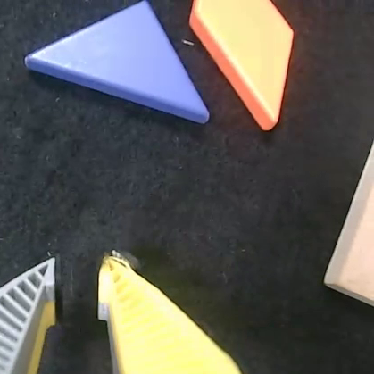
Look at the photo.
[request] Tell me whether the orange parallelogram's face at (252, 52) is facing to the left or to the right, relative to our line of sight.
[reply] Right.
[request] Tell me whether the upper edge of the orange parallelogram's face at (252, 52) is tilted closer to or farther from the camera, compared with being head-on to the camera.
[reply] Farther.
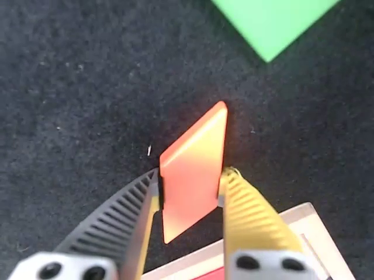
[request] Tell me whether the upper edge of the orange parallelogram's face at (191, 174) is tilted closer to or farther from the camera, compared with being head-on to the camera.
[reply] Closer.
